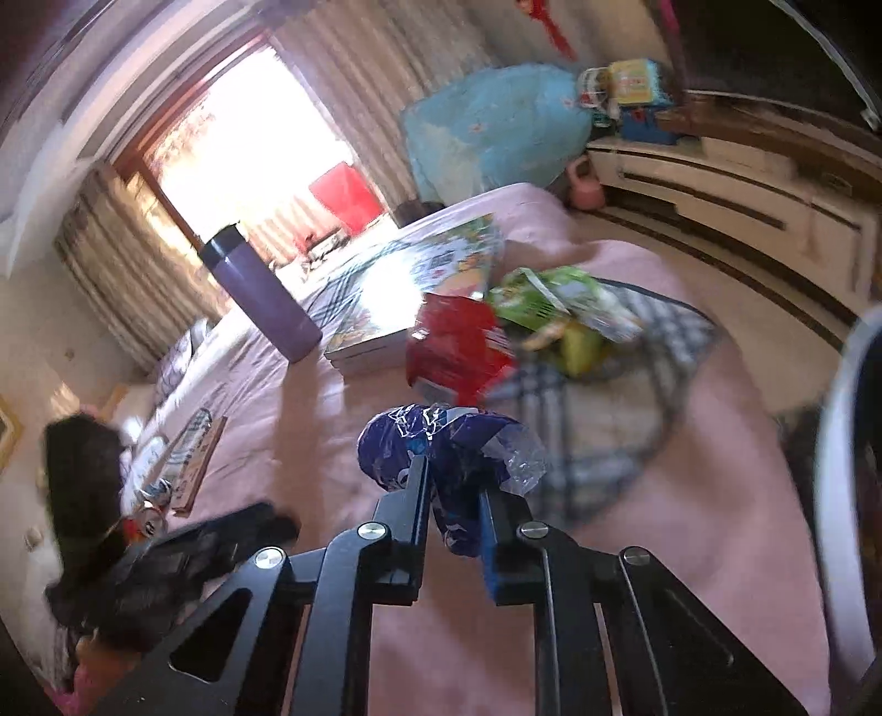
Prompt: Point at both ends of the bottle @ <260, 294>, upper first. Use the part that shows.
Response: <213, 235> and <311, 351>

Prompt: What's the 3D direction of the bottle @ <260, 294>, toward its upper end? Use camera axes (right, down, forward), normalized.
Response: [-0.48, -0.69, -0.55]

